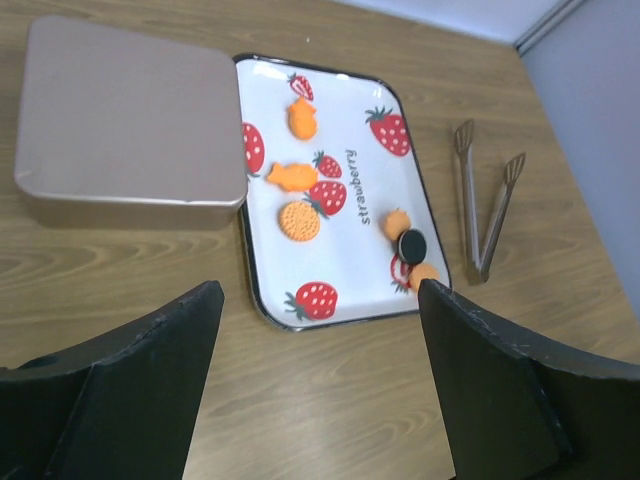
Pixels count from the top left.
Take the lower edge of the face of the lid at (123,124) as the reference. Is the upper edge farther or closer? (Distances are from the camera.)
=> farther
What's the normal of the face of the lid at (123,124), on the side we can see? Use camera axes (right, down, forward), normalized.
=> (0.41, -0.33, -0.85)
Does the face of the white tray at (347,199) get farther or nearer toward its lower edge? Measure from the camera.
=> nearer
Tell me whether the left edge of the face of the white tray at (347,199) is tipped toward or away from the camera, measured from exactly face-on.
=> toward
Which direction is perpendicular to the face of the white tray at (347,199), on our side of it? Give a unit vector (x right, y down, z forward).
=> (0.43, -0.33, -0.84)
